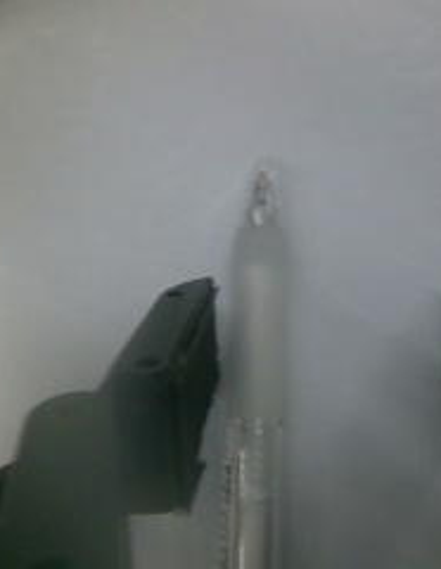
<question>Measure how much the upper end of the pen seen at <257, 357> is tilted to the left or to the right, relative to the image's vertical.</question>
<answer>1 degree to the right</answer>
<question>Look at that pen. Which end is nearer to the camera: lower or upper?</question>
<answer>the lower end</answer>
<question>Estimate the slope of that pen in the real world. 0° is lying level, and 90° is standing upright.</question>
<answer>6 degrees</answer>
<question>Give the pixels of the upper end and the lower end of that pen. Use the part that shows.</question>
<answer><262, 166> and <252, 568></answer>
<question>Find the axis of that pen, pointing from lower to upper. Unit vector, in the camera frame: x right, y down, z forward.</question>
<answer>(0.04, -0.96, 0.28)</answer>
